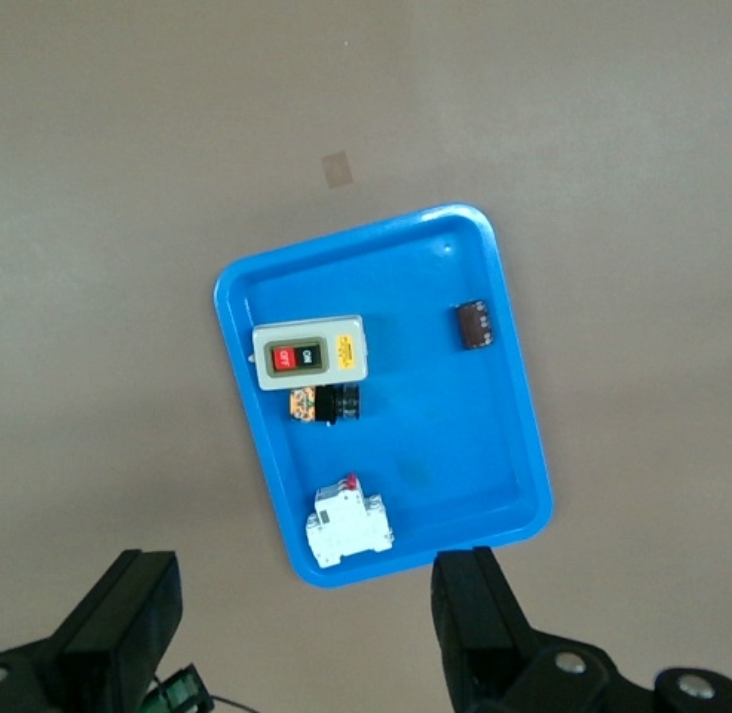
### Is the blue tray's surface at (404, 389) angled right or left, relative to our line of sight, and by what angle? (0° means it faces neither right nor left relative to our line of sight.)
6° right.

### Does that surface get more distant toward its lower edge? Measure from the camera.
Yes.

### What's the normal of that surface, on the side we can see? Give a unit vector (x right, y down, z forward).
(0.04, 0.14, -0.99)

